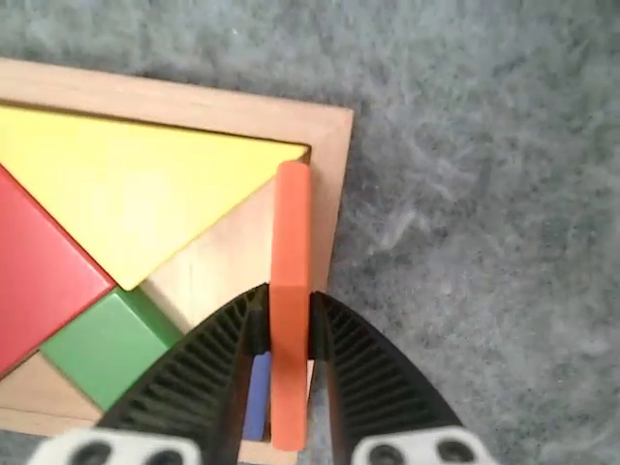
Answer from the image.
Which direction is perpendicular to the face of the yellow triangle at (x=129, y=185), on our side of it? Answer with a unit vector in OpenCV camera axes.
[-0.03, 0.31, -0.95]
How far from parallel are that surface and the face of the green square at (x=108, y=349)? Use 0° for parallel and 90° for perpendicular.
3 degrees
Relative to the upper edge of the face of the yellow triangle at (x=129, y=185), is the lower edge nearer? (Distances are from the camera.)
No
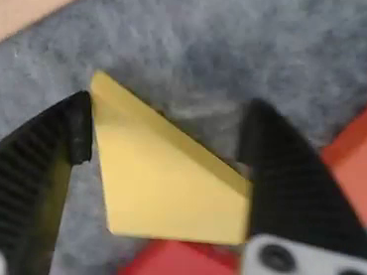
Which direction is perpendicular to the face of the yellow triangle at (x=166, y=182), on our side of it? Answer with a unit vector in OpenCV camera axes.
[-0.01, 0.69, -0.73]
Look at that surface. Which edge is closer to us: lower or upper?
Upper
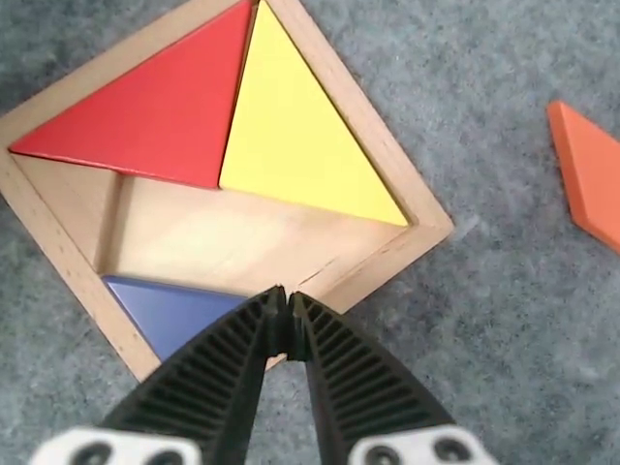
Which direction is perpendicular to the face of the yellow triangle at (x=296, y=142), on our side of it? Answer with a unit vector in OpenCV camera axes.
[0.15, -0.04, -0.99]
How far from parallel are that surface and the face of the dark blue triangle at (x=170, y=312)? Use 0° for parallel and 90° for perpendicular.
3 degrees
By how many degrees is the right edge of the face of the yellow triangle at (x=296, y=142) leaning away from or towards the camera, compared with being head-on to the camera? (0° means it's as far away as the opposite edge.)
7 degrees away
